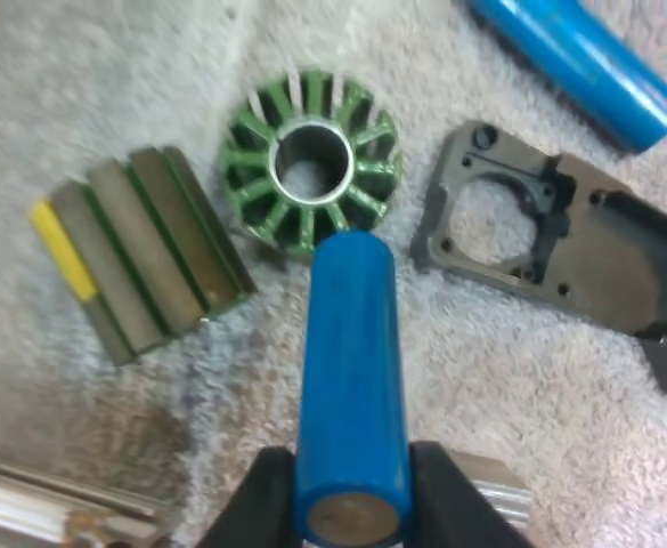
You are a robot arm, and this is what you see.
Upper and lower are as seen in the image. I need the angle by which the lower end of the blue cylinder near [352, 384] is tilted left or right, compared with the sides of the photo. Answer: 0 degrees.
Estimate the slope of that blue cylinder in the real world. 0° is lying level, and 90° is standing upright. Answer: 48 degrees.
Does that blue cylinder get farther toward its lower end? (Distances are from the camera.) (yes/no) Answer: No.
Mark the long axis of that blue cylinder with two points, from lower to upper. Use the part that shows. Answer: [353, 547] and [352, 232]
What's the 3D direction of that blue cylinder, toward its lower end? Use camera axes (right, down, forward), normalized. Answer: [-0.02, 0.65, -0.76]
